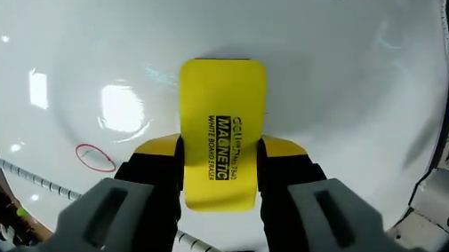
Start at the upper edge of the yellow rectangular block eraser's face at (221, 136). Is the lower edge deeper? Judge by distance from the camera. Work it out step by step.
Normal (right, down, forward): (0.03, 0.29, -0.96)
Result: Yes.

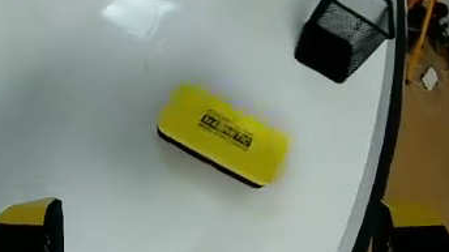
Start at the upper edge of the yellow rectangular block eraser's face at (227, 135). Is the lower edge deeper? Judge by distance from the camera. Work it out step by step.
Normal (right, down, forward): (0.17, -0.31, -0.94)
Result: No.

